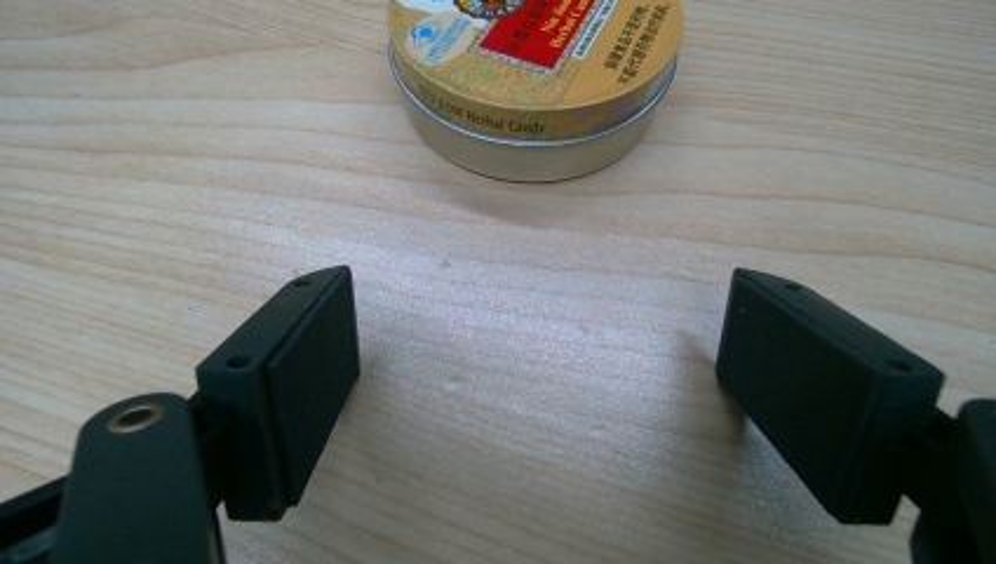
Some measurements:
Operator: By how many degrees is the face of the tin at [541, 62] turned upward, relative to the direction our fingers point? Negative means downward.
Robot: 44
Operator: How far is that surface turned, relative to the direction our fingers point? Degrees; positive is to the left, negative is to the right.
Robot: 1
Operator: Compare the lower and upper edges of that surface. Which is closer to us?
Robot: the lower edge
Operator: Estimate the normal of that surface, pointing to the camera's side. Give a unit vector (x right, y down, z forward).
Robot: (0.00, -0.44, -0.90)
